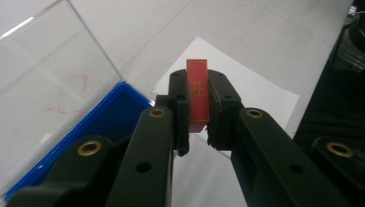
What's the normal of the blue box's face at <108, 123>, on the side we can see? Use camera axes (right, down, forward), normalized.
[0.11, -0.38, -0.92]
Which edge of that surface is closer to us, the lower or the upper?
Lower
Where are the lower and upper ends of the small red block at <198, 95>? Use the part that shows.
<201, 132> and <194, 58>
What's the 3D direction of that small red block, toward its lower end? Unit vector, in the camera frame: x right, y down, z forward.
[0.06, 0.96, -0.27]
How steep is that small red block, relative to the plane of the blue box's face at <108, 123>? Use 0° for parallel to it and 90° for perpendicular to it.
6°
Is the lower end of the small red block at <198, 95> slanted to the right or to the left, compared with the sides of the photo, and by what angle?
Right by 5°
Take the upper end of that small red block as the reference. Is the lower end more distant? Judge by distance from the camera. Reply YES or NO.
NO
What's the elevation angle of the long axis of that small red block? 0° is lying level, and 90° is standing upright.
7°
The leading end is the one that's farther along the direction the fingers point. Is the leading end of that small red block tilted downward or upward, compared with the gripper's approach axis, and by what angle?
Up by 57°
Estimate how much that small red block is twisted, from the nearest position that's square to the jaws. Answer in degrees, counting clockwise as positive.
-4
